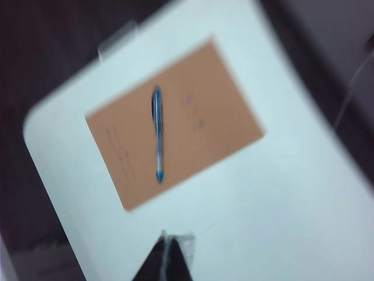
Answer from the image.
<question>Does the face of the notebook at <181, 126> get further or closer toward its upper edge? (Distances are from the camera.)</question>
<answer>further</answer>
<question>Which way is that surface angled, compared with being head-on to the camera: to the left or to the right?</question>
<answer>to the left</answer>
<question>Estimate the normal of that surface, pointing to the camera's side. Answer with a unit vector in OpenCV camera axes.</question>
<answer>[-0.20, -0.11, -0.97]</answer>
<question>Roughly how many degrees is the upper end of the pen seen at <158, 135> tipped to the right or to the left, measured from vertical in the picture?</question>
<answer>to the left by 3 degrees</answer>
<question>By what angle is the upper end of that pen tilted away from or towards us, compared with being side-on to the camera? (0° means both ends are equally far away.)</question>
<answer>away from us by 6 degrees</answer>
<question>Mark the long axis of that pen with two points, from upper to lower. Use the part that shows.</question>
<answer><156, 86> and <160, 182></answer>
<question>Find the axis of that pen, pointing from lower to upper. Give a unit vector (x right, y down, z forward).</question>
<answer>[-0.05, -1.00, 0.08]</answer>
